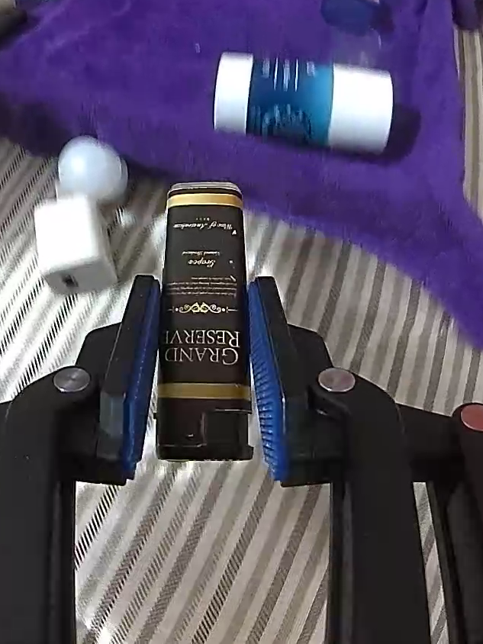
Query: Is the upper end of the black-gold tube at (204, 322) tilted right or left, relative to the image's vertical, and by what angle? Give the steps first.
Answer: Ends: upper (207, 182); lower (202, 460)
Result: Right by 1°.
